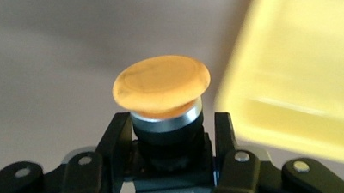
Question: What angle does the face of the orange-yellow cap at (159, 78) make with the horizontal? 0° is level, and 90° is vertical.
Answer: 89 degrees

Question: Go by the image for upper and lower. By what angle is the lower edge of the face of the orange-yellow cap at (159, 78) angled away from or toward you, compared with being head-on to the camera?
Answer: 59 degrees toward

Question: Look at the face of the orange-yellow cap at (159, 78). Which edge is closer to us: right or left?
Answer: Right

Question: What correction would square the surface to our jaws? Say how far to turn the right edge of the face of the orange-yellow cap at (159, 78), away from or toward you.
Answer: Turn it 4 degrees away from me

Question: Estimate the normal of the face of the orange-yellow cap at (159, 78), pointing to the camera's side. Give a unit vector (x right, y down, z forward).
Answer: [-0.11, -0.82, -0.57]

